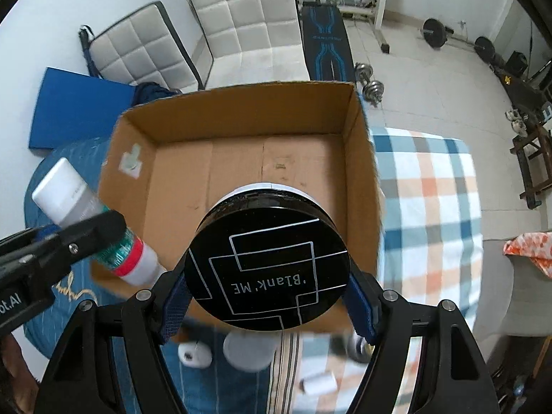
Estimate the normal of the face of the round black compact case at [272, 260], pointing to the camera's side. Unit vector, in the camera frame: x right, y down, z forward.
x=0.03, y=0.33, z=-0.94
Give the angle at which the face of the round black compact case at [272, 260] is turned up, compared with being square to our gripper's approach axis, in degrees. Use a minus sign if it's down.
-1
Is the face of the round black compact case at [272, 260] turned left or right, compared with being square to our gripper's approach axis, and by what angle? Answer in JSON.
{"direction": "left", "degrees": 1}
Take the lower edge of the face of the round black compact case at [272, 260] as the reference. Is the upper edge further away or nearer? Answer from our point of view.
nearer
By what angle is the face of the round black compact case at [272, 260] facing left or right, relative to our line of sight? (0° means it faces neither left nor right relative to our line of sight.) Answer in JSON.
{"direction": "right", "degrees": 1}
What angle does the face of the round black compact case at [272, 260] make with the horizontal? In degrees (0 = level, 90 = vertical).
31°
